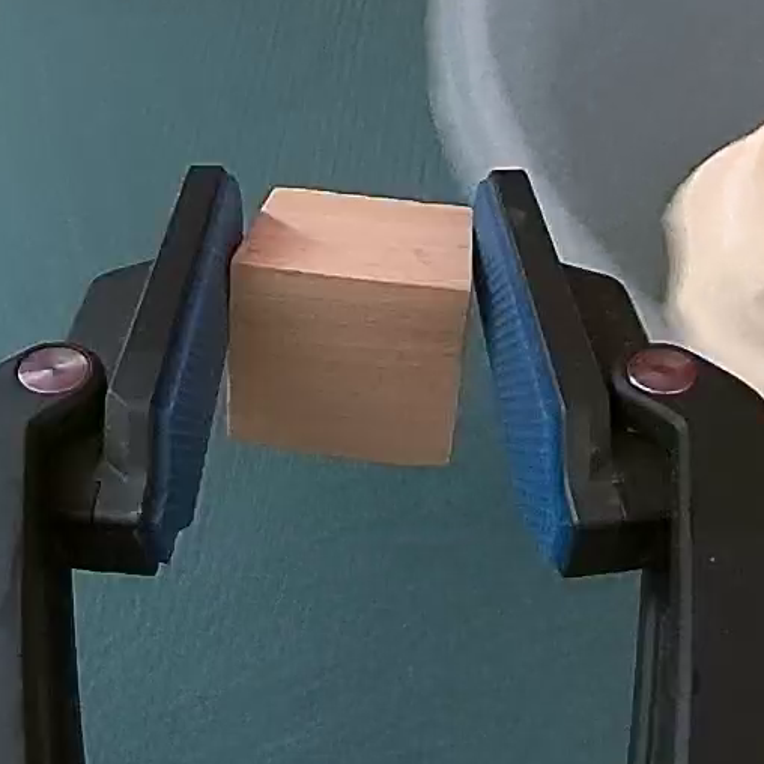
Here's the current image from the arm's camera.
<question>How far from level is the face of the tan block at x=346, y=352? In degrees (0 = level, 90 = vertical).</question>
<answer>57 degrees</answer>
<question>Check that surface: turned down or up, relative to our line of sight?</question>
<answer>Down</answer>
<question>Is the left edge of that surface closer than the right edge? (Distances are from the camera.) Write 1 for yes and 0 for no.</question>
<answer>0</answer>
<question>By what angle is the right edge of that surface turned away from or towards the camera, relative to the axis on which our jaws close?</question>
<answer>Towards by 8 degrees</answer>
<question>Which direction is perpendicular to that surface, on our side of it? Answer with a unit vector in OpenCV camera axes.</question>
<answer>(-0.10, 0.59, -0.80)</answer>
